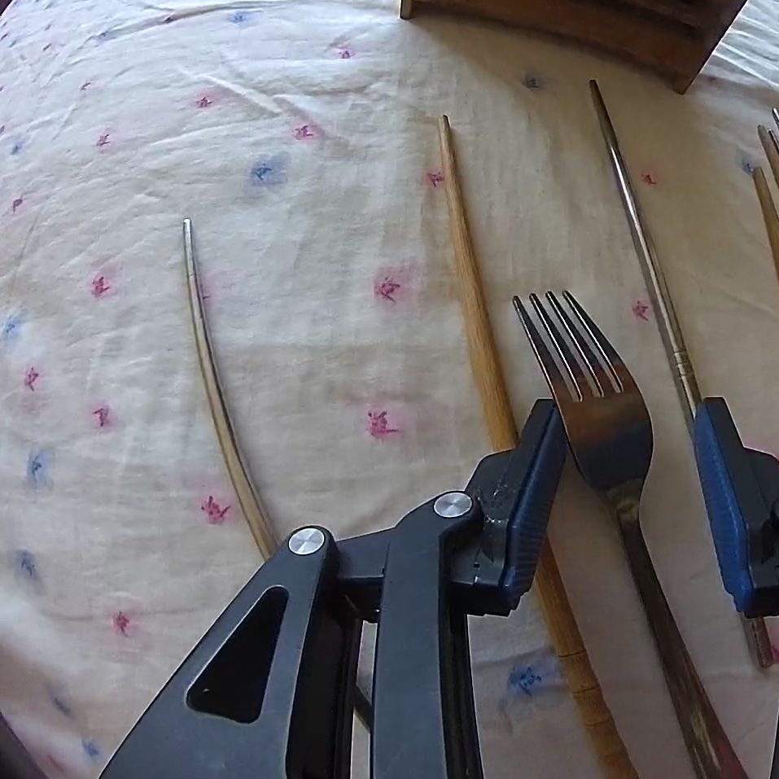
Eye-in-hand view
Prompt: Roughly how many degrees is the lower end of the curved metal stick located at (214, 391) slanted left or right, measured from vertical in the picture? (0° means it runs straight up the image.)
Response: 14° right.

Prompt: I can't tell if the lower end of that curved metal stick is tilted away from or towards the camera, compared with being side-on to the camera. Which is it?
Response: Towards the camera.

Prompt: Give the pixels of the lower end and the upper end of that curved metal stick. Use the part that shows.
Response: (271, 556) and (188, 218)

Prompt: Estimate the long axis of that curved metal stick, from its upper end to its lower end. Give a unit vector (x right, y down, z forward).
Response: [0.37, 0.89, -0.28]

